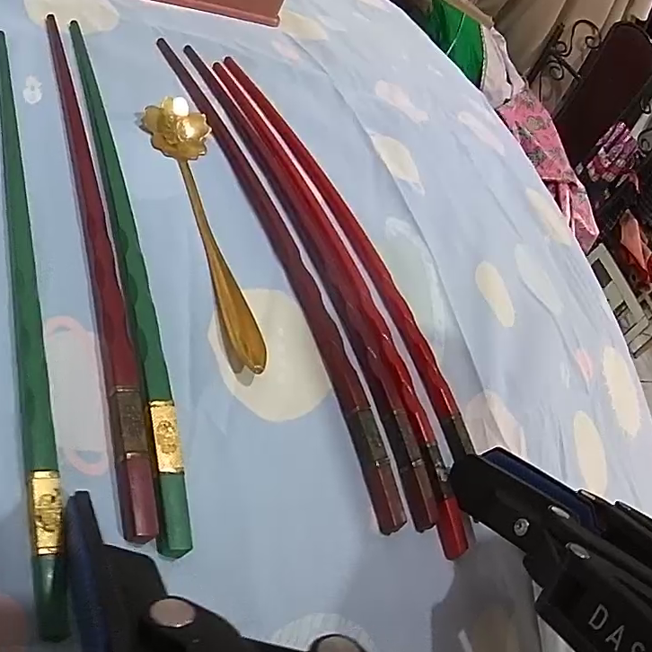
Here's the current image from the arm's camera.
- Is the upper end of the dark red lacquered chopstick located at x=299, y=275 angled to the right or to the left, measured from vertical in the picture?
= left
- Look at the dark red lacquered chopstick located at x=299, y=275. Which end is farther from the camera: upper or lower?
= upper
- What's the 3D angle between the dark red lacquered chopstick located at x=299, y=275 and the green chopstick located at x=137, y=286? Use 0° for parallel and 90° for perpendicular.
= 7°
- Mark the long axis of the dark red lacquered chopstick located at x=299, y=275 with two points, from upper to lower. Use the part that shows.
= x=159, y=39 and x=395, y=531
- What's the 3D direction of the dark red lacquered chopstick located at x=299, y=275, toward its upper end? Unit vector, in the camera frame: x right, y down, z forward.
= (-0.39, -0.85, 0.34)
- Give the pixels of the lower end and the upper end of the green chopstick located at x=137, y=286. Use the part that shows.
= x=181, y=557 and x=70, y=21
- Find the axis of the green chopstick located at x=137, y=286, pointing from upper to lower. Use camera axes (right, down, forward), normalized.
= (0.31, 0.85, -0.42)
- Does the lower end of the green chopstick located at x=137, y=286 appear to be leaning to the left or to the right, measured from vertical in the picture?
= right
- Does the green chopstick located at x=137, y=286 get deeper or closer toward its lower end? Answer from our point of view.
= closer
